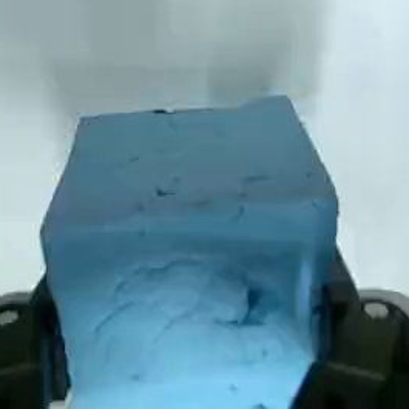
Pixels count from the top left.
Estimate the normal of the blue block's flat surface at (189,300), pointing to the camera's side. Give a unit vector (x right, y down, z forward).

x=0.06, y=0.38, z=-0.92

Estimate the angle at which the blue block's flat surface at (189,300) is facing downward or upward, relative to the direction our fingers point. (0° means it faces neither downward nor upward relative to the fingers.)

1° down

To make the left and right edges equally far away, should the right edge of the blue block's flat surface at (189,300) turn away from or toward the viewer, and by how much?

turn it 3° toward the viewer

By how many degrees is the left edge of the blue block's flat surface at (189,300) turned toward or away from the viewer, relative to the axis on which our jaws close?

7° toward

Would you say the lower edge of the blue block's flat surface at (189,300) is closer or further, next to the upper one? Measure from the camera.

further

